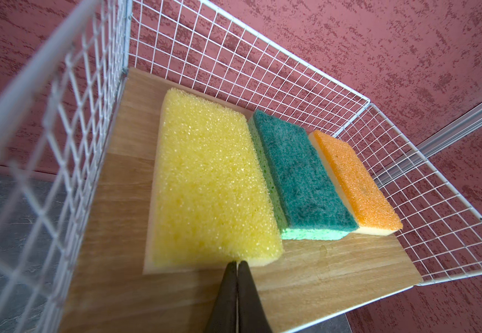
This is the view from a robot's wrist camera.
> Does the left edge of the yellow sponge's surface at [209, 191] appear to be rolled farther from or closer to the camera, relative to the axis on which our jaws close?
closer
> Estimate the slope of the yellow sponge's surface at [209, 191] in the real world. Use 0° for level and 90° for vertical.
2°
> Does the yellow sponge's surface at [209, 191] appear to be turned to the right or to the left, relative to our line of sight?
right
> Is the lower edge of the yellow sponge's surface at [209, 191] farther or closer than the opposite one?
closer
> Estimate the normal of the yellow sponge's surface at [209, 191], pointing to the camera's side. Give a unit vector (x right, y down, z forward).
x=0.47, y=-0.58, z=-0.67
